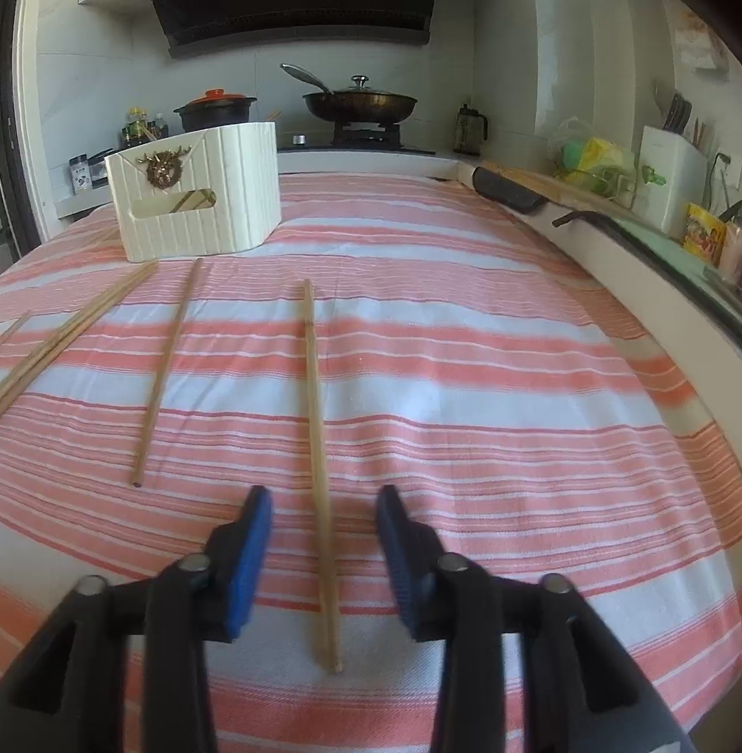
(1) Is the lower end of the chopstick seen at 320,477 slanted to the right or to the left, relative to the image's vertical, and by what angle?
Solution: 4 deg to the right.
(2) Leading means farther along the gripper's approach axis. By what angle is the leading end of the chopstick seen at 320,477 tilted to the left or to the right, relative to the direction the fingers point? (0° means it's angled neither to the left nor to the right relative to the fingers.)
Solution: 4 deg to the left.
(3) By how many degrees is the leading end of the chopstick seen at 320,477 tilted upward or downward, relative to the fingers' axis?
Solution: 29 deg upward.
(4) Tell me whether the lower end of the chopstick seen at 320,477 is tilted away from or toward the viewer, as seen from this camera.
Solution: Toward the viewer.
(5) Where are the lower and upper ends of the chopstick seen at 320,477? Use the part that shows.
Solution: 334,672 and 306,279
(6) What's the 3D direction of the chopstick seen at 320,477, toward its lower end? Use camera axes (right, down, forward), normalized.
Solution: [0.16, 0.64, -0.75]
